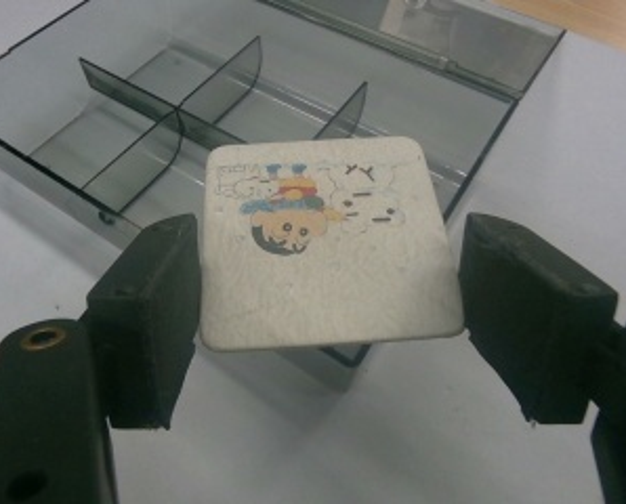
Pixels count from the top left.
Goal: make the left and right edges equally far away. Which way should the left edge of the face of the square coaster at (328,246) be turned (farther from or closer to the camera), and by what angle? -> Turn it farther from the camera by 5°.
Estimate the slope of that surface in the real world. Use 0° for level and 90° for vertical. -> 3°.
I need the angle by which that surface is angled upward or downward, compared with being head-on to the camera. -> Upward by 28°.
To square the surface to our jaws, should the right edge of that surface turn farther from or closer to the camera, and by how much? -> Turn it closer to the camera by 1°.
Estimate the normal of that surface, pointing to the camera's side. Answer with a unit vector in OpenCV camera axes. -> x=0.05, y=-0.45, z=-0.89
